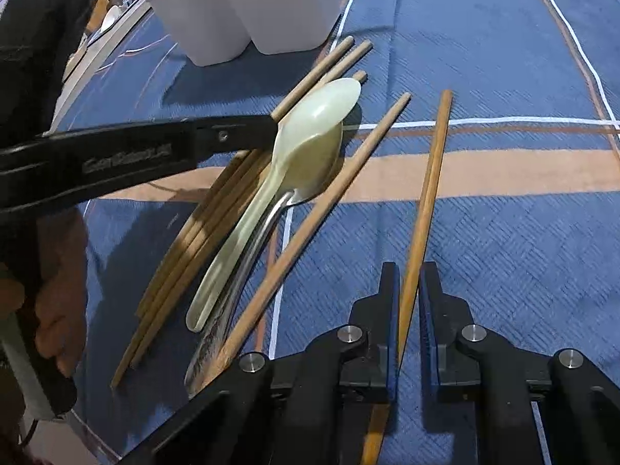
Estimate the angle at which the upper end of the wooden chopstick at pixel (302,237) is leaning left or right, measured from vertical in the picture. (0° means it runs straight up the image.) right by 35°
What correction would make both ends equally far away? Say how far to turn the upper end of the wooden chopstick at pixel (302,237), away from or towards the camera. turn it towards the camera by 5°
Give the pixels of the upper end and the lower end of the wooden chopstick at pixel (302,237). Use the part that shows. (409,93) and (208,386)
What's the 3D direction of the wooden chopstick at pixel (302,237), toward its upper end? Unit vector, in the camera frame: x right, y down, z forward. [0.57, -0.81, 0.09]
